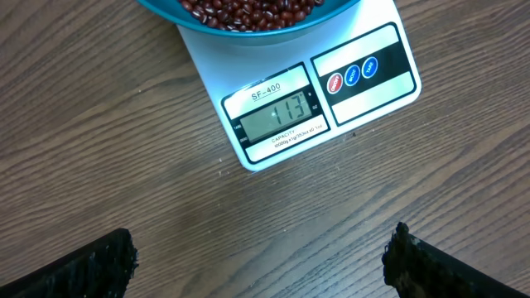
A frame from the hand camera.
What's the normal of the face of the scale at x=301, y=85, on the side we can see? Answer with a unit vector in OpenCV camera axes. x=0.02, y=0.15, z=-0.99
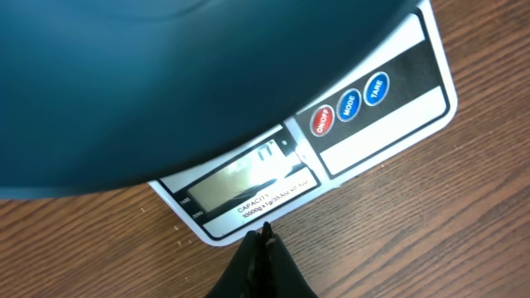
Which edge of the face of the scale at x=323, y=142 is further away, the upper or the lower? lower
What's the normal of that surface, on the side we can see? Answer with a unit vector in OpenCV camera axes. x=0.08, y=0.39, z=-0.92
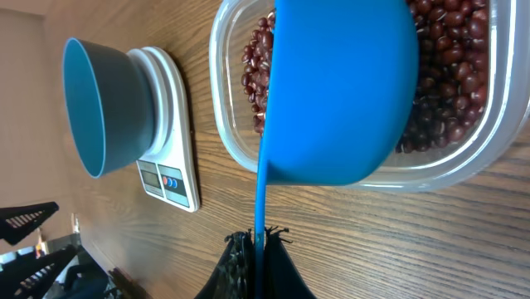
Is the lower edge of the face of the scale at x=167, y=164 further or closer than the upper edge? further
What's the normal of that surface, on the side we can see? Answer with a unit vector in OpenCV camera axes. x=-0.67, y=0.24, z=-0.70
